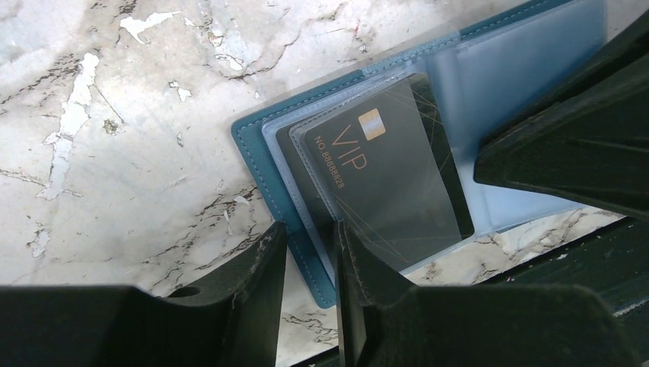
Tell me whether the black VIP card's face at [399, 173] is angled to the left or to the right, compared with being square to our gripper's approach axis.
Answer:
right
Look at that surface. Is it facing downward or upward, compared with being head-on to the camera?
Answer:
down
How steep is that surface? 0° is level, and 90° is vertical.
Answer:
1°
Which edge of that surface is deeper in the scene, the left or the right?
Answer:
right
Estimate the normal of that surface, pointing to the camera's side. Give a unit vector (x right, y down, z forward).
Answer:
[0.17, 0.30, -0.94]
